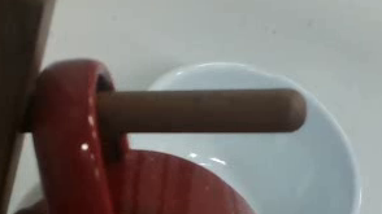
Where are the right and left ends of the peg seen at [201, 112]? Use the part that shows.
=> [306, 109] and [98, 115]
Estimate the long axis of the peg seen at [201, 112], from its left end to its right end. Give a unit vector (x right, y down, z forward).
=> x=0.97, y=-0.03, z=-0.25
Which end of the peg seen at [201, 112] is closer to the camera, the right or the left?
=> the right end
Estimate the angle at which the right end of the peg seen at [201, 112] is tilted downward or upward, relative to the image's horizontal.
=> upward by 2°
